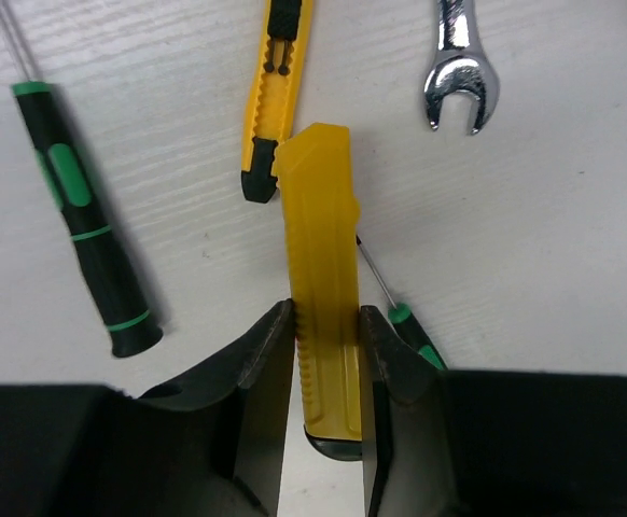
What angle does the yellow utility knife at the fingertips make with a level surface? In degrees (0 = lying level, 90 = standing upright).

3°.

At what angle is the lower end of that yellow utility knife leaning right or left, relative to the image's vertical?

4° right.

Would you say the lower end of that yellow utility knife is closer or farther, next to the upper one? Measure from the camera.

Farther.

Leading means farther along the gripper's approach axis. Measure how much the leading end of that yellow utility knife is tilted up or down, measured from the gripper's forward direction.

59° up.

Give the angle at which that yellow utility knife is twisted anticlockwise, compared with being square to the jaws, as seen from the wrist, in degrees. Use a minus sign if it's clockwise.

3

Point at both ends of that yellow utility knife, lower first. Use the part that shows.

[336, 461] and [314, 123]

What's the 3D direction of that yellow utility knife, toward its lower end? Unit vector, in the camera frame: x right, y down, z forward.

[0.07, 0.94, 0.32]

